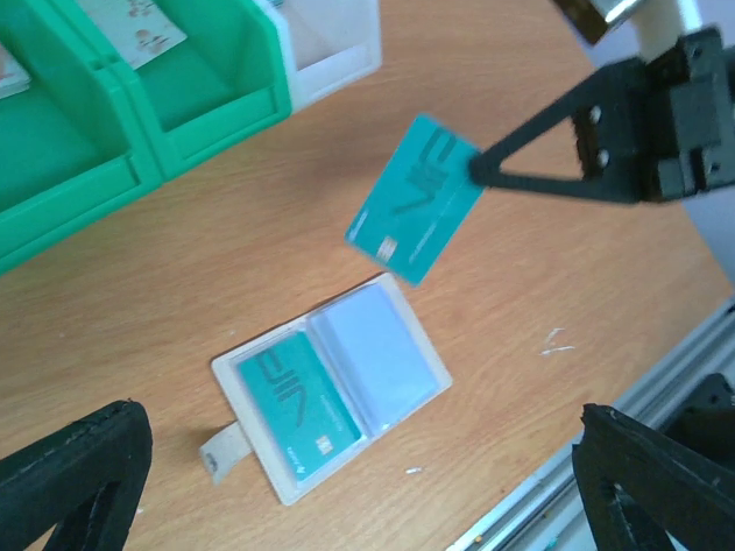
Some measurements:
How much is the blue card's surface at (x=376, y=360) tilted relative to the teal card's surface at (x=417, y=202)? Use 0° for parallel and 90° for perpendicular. 42 deg
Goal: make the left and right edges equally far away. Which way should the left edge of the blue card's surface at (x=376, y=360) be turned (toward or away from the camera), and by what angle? turn it 25 deg away from the camera
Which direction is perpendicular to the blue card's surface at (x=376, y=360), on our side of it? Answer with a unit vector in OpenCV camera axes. x=0.40, y=-0.33, z=-0.85
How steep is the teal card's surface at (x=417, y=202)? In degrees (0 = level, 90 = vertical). 44 deg
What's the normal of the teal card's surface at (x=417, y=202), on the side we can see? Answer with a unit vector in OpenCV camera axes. x=-0.10, y=0.16, z=-0.98
